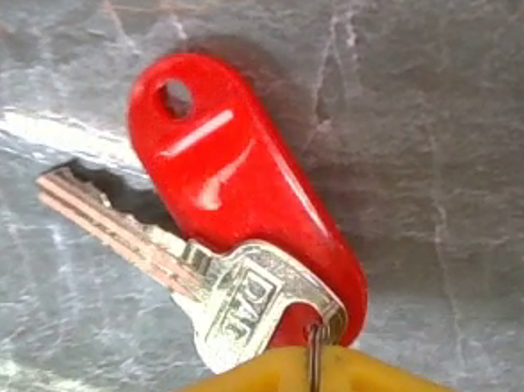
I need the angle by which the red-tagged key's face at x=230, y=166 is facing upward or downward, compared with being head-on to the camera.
15° down.

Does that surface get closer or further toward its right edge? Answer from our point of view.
Closer.

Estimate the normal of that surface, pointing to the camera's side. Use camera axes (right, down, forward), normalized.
(-0.26, 0.29, -0.92)

